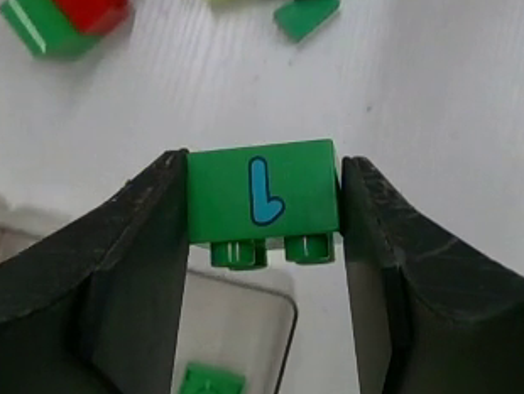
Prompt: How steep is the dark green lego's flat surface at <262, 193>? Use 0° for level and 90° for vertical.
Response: 16°

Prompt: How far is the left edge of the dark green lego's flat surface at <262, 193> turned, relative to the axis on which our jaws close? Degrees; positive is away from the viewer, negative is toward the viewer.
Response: 8

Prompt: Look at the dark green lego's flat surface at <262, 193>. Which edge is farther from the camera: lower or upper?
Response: upper

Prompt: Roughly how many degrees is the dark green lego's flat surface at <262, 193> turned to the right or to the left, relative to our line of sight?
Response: 11° left

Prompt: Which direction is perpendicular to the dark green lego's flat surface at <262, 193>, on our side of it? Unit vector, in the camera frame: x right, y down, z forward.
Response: x=-0.19, y=-0.13, z=-0.97

